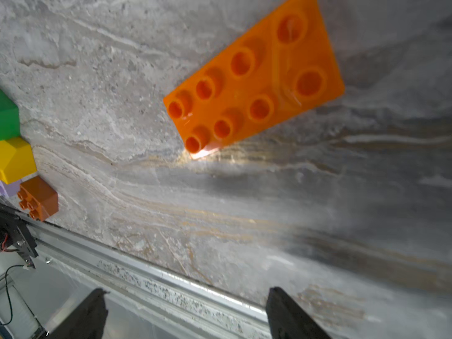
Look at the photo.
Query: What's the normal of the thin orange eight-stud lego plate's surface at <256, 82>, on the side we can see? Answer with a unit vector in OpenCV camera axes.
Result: (-0.34, 0.37, -0.86)
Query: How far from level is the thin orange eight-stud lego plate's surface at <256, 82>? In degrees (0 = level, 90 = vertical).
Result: 2°
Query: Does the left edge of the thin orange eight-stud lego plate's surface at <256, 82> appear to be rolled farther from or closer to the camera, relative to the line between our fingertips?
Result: farther
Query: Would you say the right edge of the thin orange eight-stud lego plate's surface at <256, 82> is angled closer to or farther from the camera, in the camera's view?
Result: closer
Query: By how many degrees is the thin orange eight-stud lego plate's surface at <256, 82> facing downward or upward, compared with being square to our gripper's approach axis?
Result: 2° down
